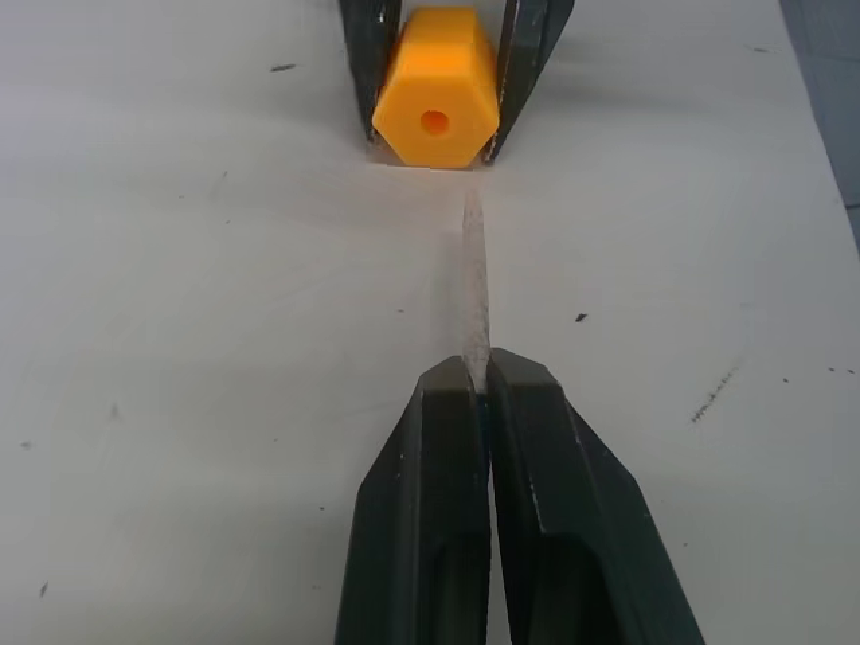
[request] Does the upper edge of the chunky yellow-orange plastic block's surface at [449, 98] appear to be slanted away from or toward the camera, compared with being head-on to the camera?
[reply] Toward the camera.
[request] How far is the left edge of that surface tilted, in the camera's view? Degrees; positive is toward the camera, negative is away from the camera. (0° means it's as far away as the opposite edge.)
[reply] -7
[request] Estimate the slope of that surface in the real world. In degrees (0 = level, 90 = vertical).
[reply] 89°.
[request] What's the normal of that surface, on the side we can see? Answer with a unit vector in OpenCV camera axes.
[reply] (-0.12, 0.86, -0.50)
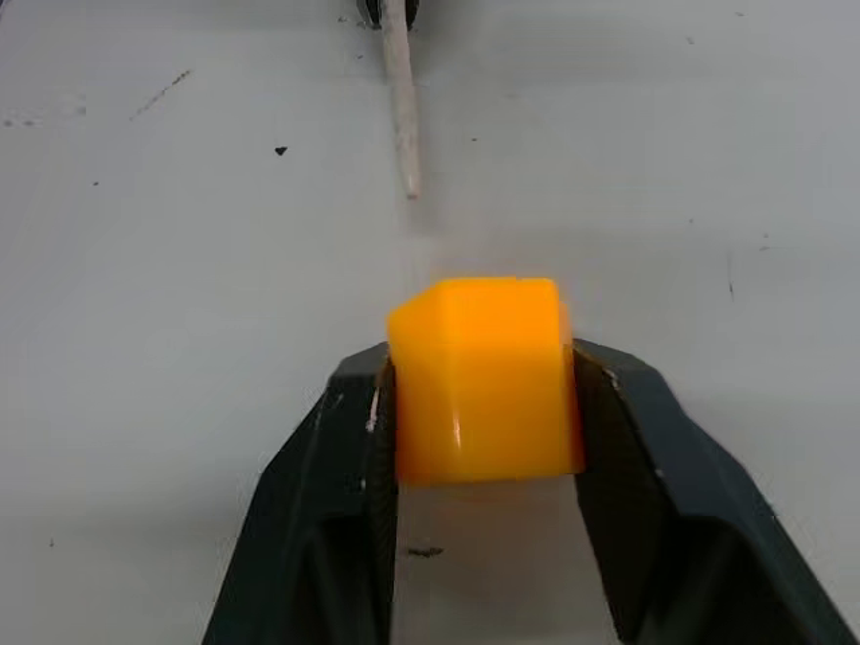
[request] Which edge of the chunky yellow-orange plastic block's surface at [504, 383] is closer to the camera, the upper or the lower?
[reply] The lower edge.
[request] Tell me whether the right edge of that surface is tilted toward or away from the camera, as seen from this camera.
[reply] Away from the camera.
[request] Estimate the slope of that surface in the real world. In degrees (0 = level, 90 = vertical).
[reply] 7°.
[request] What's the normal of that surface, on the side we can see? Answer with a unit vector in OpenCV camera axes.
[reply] (0.16, -0.25, -0.96)
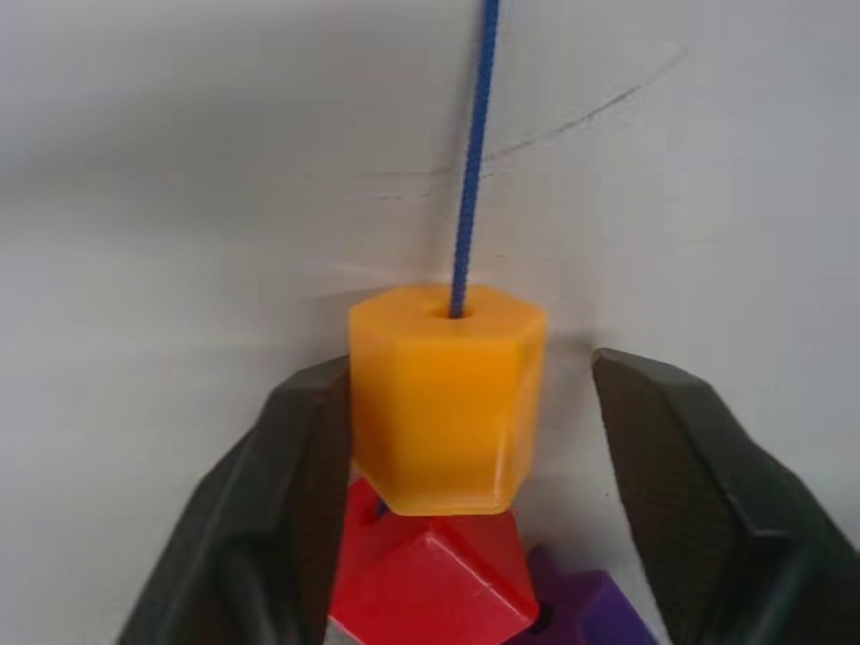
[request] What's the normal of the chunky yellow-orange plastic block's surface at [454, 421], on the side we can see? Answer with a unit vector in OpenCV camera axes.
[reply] (0.04, 0.28, -0.96)
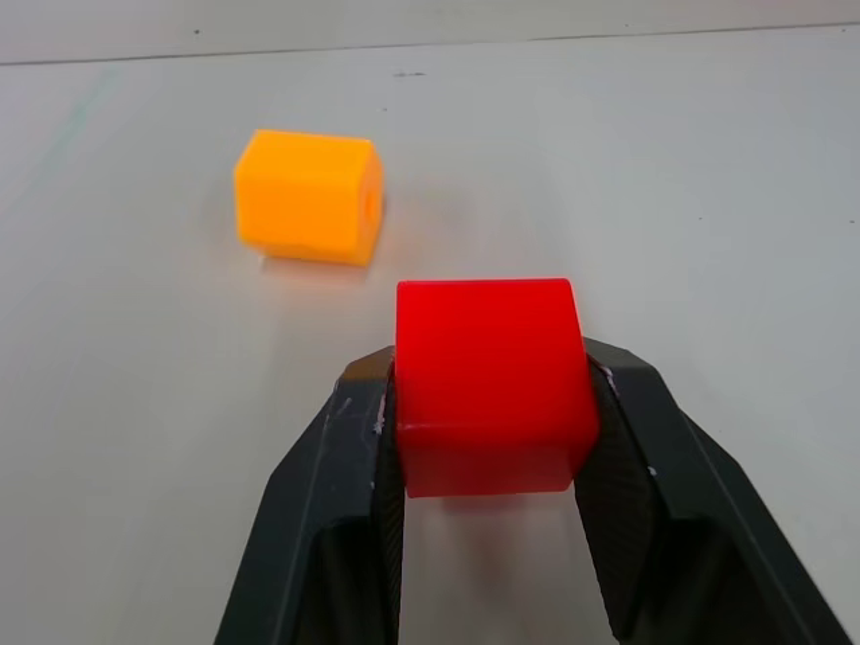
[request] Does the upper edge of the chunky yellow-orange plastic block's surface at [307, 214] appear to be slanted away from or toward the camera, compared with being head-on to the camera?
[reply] Toward the camera.
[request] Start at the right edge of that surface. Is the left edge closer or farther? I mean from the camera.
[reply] Farther.
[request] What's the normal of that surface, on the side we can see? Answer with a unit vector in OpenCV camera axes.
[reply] (-0.08, 0.60, -0.80)
